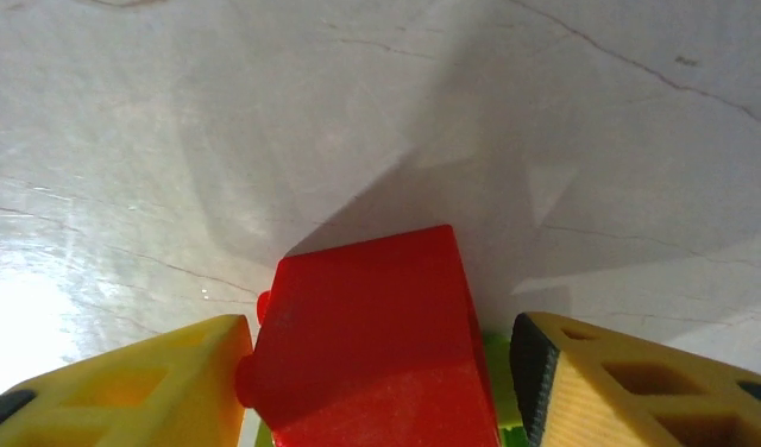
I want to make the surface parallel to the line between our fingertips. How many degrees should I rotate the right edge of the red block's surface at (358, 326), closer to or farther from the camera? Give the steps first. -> Normal (right, down, forward): x=-0.25, y=-0.76, z=-0.60
Line between the fingertips: x=1.00, y=-0.01, z=0.00
Result: Turn it 14 deg farther from the camera
